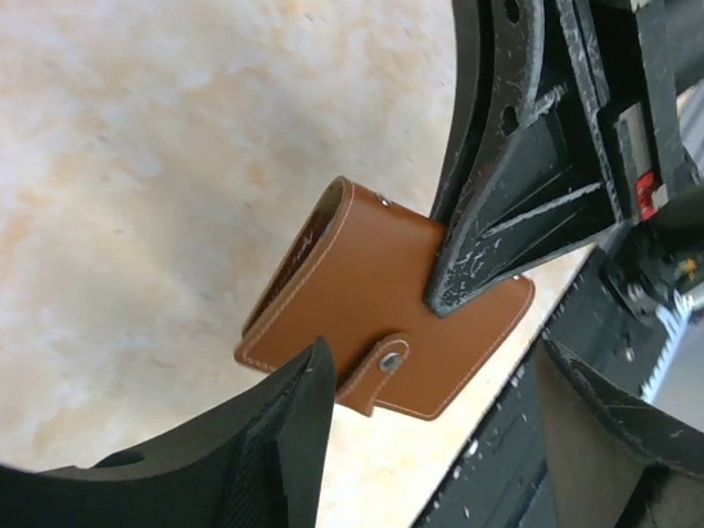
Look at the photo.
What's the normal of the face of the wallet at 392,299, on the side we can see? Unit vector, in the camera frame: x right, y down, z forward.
[0.26, 0.48, -0.84]

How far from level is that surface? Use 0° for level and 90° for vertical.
40 degrees

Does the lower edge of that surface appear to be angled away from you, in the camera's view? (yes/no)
yes

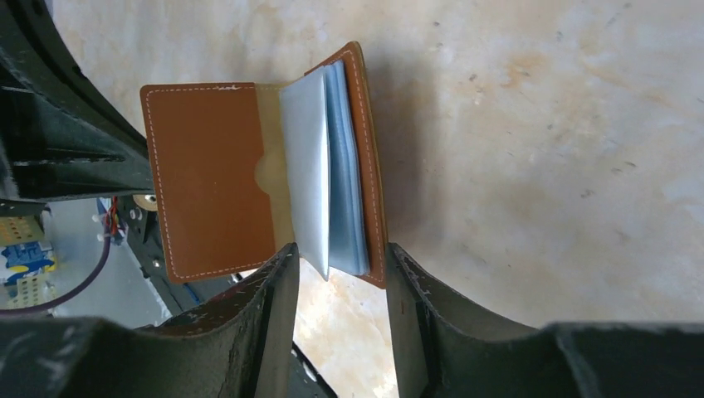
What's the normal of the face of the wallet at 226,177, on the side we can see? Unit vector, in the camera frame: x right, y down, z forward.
[0.26, 0.06, -0.96]

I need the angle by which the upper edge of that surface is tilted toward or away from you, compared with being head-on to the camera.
0 degrees

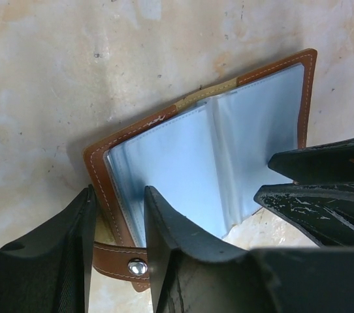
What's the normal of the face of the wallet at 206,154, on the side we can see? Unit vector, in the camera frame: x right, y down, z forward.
[0.58, 0.23, -0.78]

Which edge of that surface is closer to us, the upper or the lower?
upper

